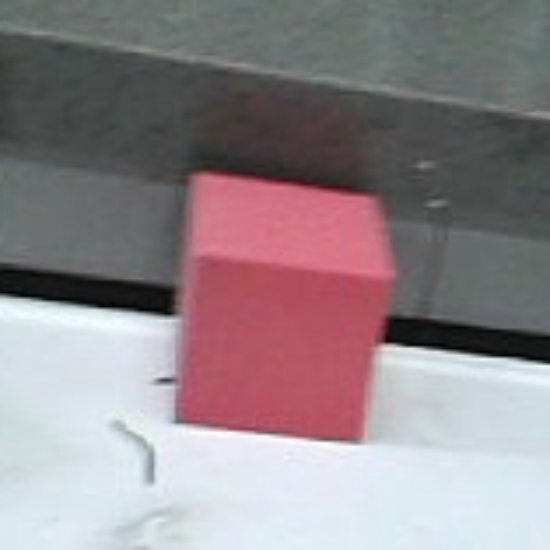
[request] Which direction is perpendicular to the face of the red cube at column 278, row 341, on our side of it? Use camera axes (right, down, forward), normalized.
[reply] x=0.02, y=0.48, z=-0.88
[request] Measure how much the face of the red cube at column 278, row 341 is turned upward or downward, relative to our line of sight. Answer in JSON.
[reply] {"direction": "down", "degrees": 31}
